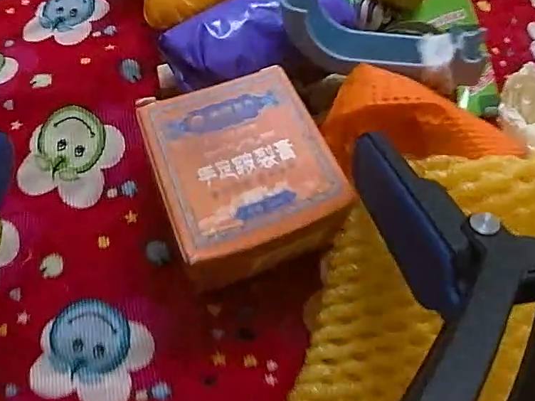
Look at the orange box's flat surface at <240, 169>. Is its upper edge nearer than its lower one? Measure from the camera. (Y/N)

N

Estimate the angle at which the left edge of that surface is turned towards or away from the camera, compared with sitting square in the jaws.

Away from the camera by 2 deg.

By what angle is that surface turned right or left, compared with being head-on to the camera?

Right by 5 deg.

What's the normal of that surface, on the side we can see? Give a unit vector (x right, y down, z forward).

x=0.13, y=-0.31, z=-0.94

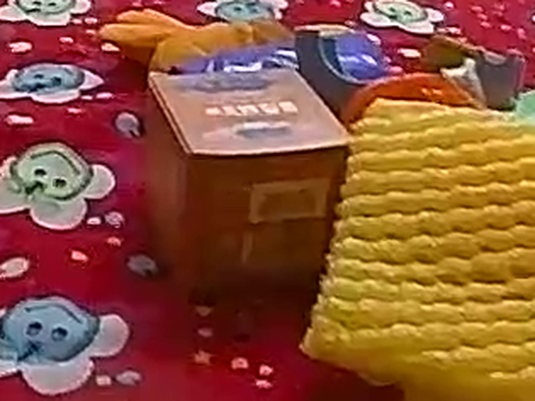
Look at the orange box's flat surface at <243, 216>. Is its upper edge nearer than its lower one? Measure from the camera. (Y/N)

Y

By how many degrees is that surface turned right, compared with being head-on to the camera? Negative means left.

17

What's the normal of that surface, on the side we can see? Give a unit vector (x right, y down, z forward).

x=0.27, y=0.48, z=-0.84

